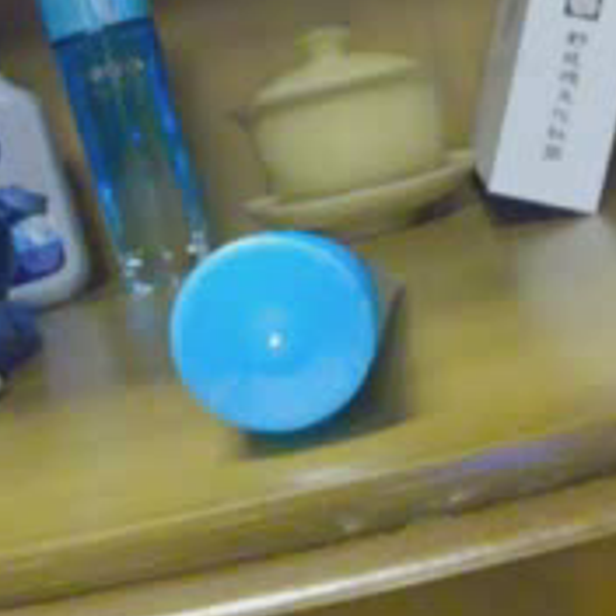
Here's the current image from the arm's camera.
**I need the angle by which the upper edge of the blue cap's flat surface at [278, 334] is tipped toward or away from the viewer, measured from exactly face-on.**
1 deg away from the viewer

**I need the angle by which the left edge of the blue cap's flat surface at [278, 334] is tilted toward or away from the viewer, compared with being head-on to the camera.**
6 deg away from the viewer

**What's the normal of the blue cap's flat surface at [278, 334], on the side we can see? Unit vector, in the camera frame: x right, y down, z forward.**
x=-0.08, y=-0.04, z=-1.00

